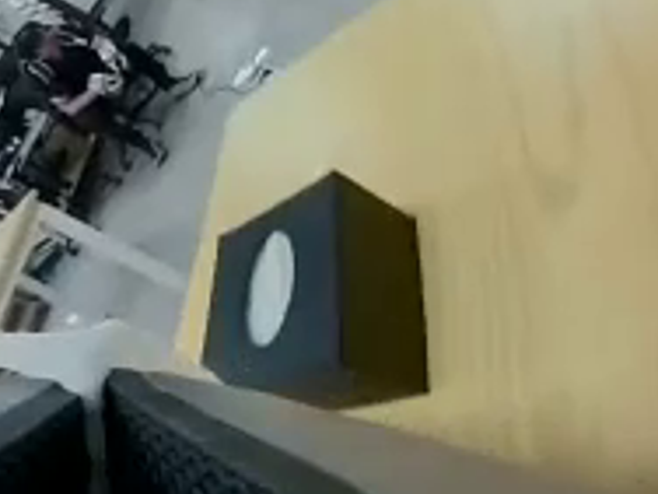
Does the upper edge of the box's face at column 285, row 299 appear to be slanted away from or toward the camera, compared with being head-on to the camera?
Away.
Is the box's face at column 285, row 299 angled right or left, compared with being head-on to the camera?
Left.
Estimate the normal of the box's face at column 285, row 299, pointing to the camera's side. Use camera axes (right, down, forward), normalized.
[-0.68, -0.37, -0.63]
